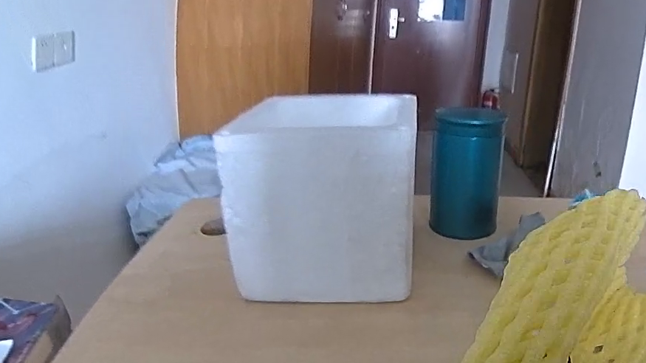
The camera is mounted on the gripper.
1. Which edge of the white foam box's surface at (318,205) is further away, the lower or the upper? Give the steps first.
Normal (right, down, forward): x=-0.18, y=0.34, z=-0.92
Result: lower
